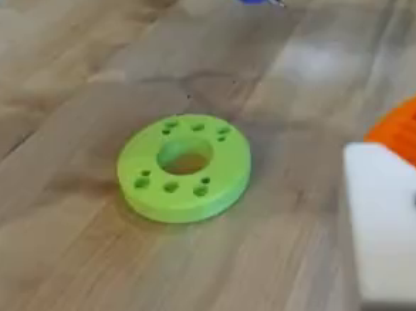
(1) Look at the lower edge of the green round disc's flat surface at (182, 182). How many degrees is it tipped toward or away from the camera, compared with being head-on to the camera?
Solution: 41° toward
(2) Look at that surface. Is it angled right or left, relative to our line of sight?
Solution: Left
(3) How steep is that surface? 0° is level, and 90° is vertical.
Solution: 1°
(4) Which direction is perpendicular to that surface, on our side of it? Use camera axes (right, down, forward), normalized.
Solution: [-0.08, -0.69, -0.72]
